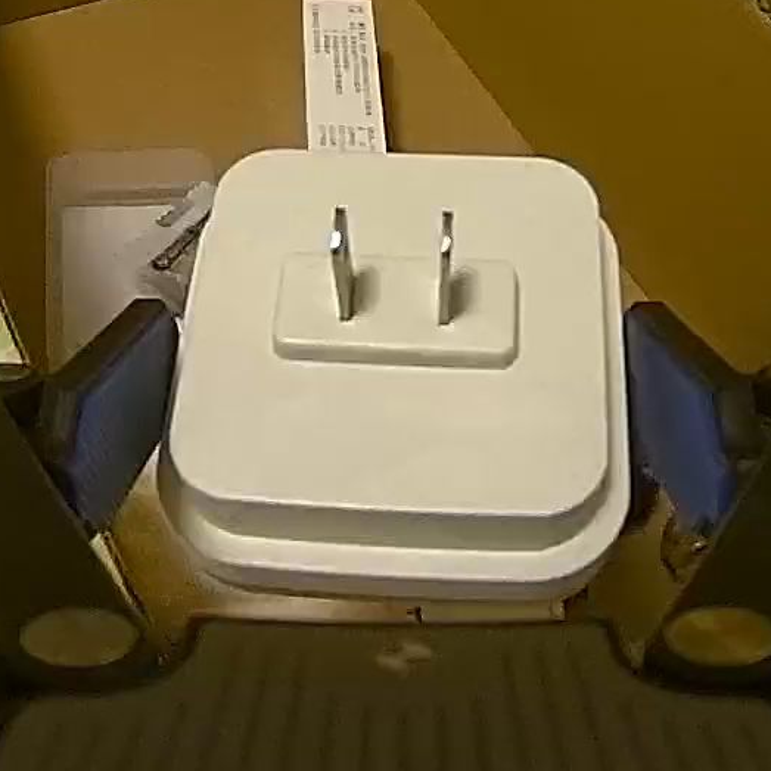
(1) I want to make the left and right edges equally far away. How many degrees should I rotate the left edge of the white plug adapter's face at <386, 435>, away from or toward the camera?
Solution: Turn it 1 deg toward the camera.
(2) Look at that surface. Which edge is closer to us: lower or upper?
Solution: Lower.
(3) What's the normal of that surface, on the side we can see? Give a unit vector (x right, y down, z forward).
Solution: x=-0.02, y=-0.53, z=-0.85
